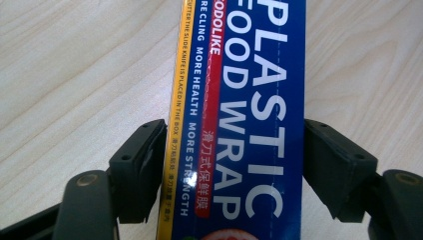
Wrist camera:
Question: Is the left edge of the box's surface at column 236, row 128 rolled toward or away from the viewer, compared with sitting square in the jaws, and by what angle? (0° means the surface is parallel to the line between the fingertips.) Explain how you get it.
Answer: Normal (right, down, forward): [0.10, -0.19, -0.98]
Line between the fingertips: [1.00, 0.00, 0.00]
Result: 6 degrees toward.

